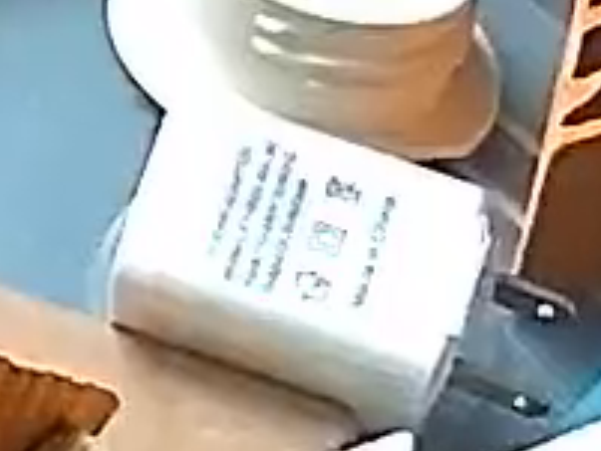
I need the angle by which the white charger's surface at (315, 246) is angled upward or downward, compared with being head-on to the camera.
up by 26 degrees
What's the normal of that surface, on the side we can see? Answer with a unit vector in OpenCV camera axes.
x=0.02, y=-0.45, z=-0.89
